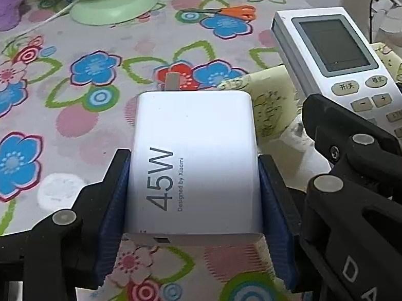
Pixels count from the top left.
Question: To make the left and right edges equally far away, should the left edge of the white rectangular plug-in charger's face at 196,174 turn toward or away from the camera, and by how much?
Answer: Turn it toward the camera by 1 degree.

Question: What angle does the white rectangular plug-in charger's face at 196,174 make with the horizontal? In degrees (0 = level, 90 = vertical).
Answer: 13 degrees.

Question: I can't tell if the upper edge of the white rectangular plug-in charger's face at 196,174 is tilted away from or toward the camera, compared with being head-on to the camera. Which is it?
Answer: Away from the camera.

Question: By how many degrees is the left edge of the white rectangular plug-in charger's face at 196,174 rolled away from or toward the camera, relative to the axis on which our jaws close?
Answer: Away from the camera by 2 degrees.

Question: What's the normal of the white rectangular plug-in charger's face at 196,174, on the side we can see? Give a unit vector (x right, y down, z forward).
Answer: [0.00, -0.40, -0.92]

